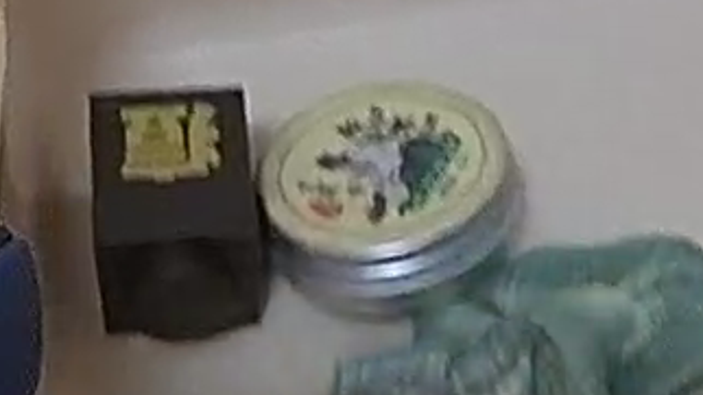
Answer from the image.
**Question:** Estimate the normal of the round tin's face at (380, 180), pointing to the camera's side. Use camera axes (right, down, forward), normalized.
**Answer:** (-0.17, -0.67, -0.73)

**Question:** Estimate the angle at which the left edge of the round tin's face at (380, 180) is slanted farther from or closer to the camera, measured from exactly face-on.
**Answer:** 13 degrees farther.

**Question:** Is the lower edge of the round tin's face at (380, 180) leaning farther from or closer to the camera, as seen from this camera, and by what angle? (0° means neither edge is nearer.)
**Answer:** 43 degrees closer.

